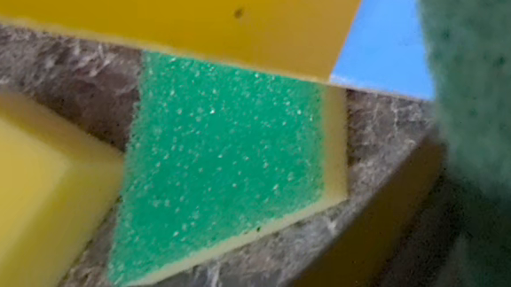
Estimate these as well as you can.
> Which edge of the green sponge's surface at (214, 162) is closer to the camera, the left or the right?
right
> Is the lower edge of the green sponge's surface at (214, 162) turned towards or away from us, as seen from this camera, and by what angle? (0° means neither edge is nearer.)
towards by 7°
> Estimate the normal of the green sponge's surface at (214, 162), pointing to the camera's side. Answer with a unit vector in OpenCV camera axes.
[-0.56, -0.10, -0.82]
